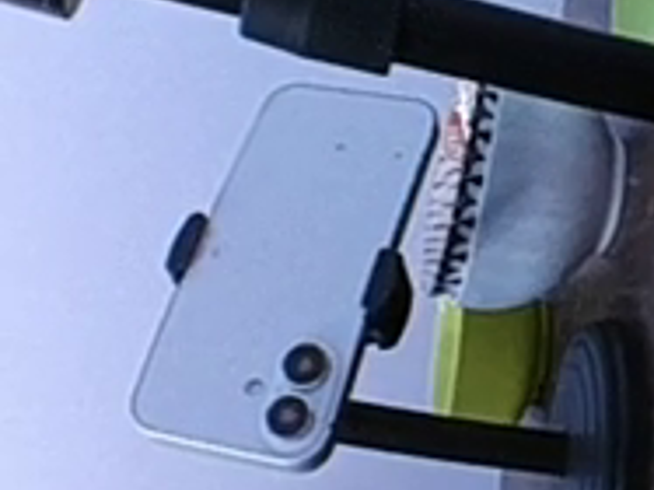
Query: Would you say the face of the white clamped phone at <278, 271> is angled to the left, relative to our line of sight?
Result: yes
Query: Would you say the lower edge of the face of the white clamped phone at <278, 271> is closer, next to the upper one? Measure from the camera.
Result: yes
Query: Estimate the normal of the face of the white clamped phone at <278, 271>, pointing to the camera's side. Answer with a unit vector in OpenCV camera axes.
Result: [-0.23, -0.61, -0.76]
